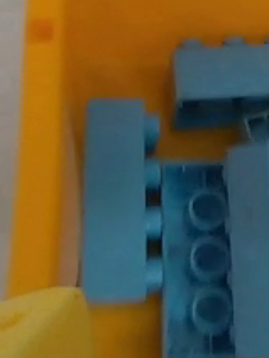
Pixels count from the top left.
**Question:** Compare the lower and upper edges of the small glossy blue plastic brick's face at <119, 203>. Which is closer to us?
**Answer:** the lower edge

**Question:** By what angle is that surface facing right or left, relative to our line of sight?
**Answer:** 0°

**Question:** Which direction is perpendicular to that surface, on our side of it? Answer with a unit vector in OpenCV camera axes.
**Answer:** [0.02, -0.23, -0.97]

